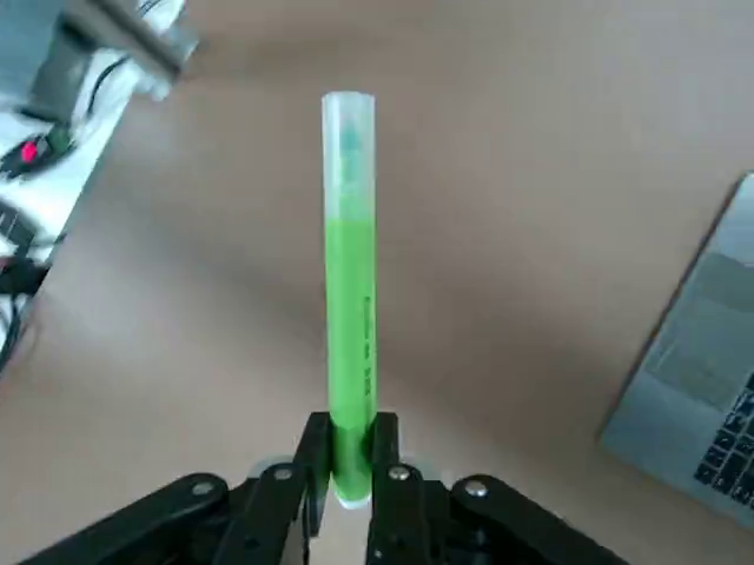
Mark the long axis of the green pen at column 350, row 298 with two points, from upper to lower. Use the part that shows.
column 348, row 92 and column 352, row 506
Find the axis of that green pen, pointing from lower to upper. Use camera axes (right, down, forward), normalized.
(0.00, -0.99, -0.14)
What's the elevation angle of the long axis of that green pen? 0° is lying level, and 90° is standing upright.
9 deg.
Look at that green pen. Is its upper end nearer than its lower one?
Yes.
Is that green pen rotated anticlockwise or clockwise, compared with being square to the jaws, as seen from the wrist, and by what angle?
0 deg.
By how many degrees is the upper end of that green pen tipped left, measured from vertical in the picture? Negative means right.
1
